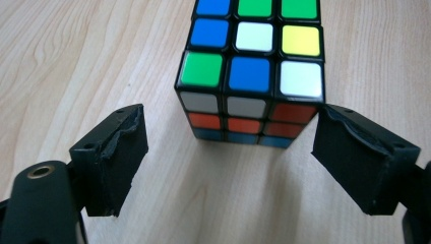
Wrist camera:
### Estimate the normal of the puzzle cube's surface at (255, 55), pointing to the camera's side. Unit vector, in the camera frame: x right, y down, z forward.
[-0.06, -0.30, -0.95]

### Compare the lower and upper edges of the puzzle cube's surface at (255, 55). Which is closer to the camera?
the lower edge

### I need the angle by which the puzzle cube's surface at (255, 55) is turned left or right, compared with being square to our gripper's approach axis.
4° left

